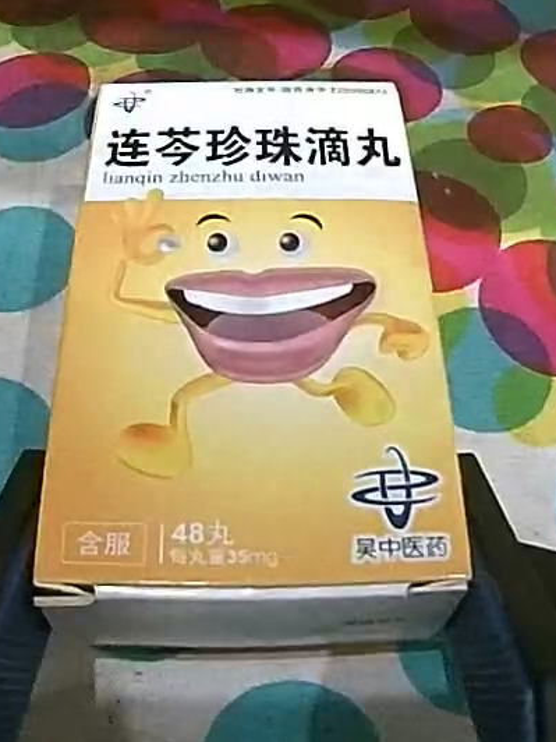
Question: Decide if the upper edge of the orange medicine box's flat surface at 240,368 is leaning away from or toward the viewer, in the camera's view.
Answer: Away.

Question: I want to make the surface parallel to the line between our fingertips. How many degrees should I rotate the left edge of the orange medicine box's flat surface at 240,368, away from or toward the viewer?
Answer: Turn it 1 deg away from the viewer.

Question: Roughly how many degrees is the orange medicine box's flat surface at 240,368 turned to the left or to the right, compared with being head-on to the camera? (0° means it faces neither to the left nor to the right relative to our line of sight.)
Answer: 1 deg right.

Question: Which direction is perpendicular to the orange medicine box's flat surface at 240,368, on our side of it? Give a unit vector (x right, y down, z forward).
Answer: (0.05, -0.47, -0.88)

